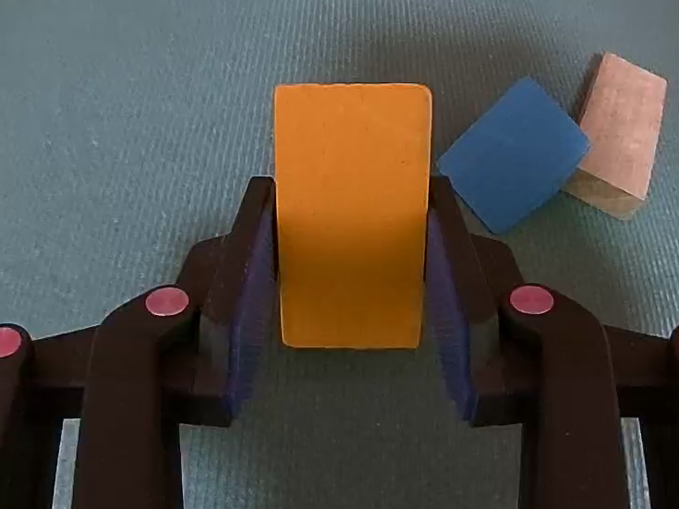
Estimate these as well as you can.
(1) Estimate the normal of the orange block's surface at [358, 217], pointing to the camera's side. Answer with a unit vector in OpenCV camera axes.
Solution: [-0.05, 0.45, -0.89]
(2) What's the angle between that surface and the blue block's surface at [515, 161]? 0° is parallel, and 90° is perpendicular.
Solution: 36°
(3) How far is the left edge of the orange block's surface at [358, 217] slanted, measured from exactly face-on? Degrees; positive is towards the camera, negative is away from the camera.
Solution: -1
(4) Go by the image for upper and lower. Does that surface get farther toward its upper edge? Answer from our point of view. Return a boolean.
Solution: false
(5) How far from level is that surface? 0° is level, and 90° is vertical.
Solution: 52°
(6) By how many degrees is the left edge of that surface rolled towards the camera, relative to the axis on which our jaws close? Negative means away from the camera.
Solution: -2
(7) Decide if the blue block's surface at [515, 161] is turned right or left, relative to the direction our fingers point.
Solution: left
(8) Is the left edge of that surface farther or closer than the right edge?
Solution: farther
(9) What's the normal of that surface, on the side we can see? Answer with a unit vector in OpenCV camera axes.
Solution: [-0.52, 0.04, -0.85]
